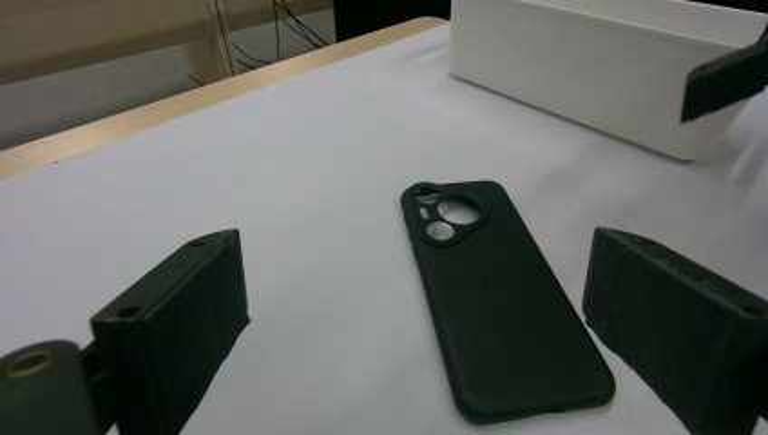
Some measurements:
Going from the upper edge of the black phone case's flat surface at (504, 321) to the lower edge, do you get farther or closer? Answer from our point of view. closer
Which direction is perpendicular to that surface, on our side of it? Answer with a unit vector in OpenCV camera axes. x=0.01, y=-0.74, z=-0.68
